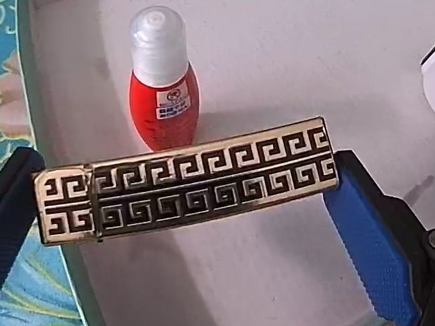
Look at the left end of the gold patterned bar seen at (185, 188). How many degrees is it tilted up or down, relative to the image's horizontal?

down by 13°

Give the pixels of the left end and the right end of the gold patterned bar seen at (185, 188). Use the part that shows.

(36, 214) and (331, 148)

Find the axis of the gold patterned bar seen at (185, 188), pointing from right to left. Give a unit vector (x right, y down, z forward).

[-0.96, 0.23, -0.13]

